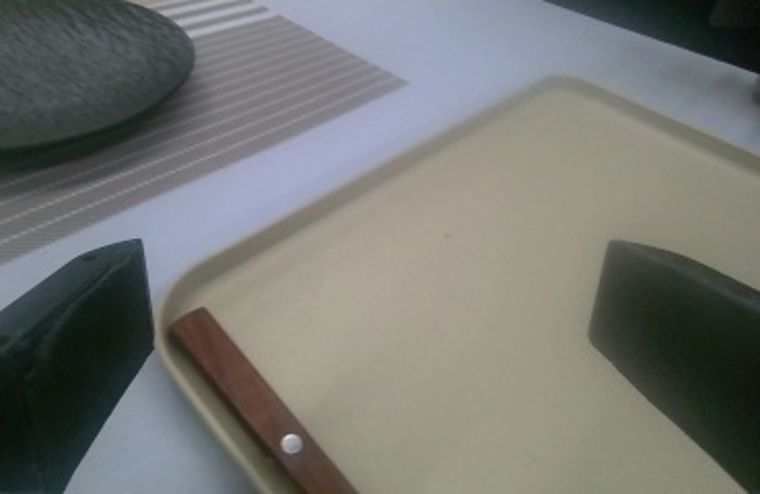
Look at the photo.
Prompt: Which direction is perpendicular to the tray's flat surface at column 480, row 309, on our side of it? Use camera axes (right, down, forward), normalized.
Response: x=0.20, y=-0.67, z=-0.72

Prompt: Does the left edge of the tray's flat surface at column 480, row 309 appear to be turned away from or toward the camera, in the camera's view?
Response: toward the camera

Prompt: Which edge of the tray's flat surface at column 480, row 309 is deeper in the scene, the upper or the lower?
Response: the upper edge

